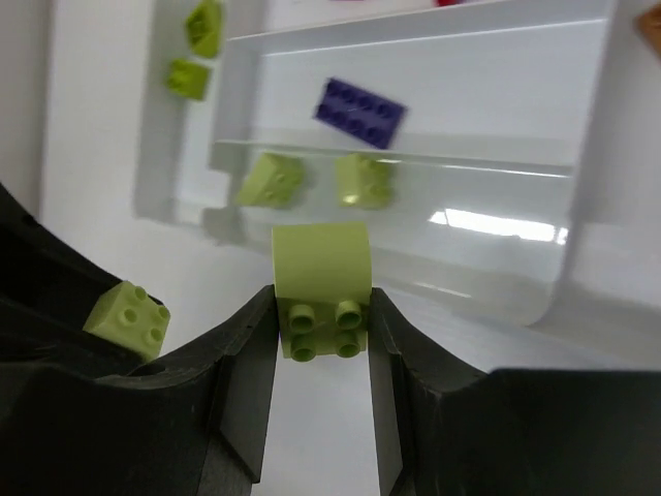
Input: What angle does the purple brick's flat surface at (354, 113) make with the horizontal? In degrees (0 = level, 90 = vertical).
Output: 2°
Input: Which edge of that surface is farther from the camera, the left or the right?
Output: left
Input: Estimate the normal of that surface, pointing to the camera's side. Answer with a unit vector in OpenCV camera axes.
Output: x=-0.56, y=0.01, z=-0.83
